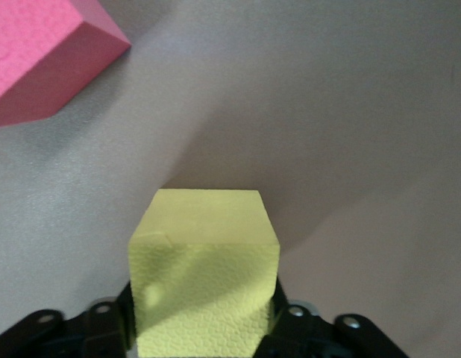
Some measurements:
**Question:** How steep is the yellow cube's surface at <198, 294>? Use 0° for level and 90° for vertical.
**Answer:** 3°.

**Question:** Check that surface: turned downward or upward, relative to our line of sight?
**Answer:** Downward.

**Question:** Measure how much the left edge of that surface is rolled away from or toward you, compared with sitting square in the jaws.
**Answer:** 2° toward me.

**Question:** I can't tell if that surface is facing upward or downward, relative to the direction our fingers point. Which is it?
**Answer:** Downward.

